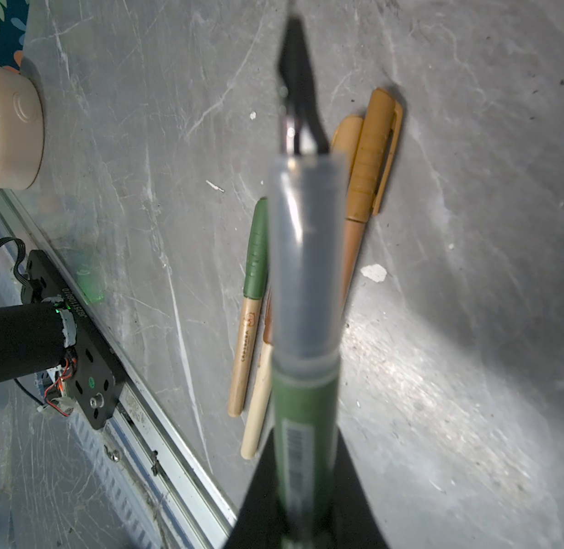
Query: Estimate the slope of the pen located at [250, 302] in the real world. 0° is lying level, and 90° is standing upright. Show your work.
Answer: Ends: lower [236, 416]; upper [264, 198]
Axis, upper to lower (right, down, forward): (-0.15, 0.96, 0.23)
Up: (-0.55, 0.07, -0.83)
Result: 3°
